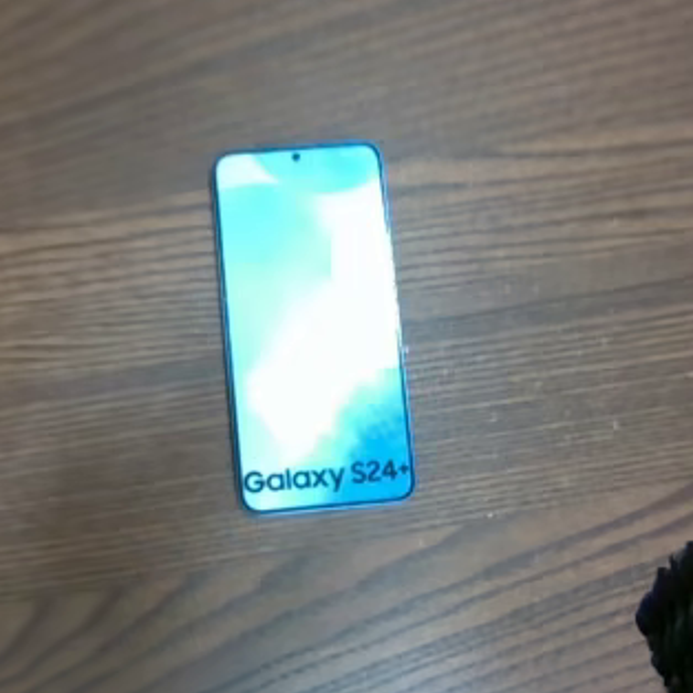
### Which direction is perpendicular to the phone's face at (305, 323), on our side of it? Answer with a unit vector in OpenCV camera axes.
[0.13, -0.08, -0.99]

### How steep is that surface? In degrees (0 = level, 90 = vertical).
1 deg.

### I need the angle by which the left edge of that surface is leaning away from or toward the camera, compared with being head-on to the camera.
Toward the camera by 4 deg.

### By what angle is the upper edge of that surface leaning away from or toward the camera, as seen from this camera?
Away from the camera by 7 deg.

